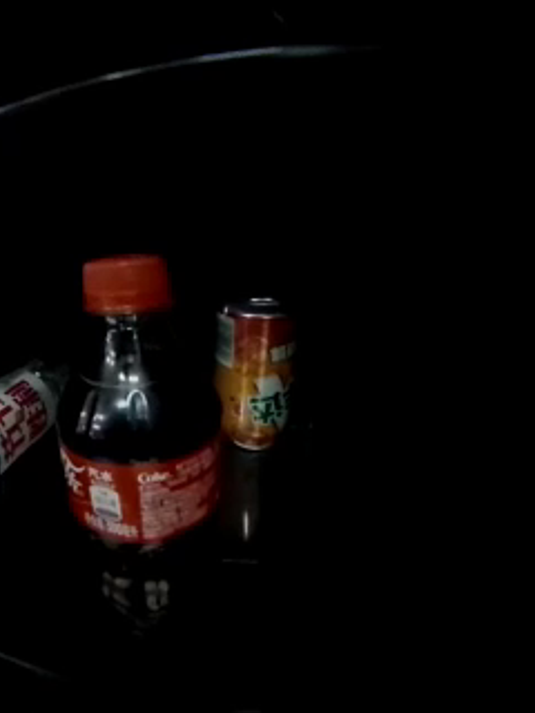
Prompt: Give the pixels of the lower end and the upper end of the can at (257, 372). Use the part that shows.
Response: (254, 449) and (257, 297)

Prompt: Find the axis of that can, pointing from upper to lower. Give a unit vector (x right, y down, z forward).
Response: x=-0.02, y=0.94, z=0.35

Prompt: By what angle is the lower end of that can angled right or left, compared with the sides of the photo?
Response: Left by 1 deg.

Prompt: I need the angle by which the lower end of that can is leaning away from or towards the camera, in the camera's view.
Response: Away by 24 deg.

